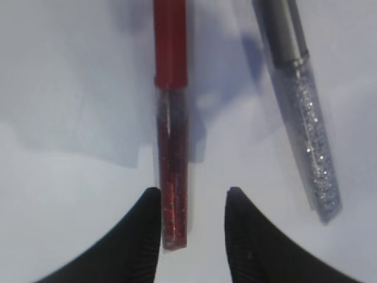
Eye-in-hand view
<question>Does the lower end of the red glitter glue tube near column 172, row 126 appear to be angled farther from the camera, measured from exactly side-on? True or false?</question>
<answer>true</answer>
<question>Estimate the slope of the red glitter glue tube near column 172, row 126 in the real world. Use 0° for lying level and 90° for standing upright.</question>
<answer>0°</answer>
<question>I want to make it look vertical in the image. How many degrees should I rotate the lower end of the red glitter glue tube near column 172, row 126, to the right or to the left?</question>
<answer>turn it left by 1°</answer>
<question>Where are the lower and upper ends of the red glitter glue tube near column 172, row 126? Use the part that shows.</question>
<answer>column 173, row 249 and column 170, row 0</answer>
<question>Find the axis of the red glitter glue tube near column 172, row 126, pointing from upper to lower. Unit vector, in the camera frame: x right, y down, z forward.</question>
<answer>x=-0.02, y=0.87, z=0.50</answer>
